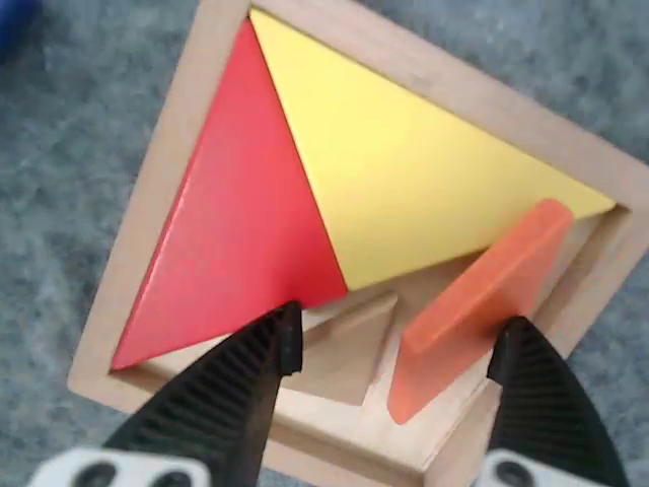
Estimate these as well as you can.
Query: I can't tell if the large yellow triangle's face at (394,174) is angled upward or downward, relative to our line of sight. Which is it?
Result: down
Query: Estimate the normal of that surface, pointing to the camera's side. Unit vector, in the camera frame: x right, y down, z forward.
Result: [-0.02, 0.29, -0.96]
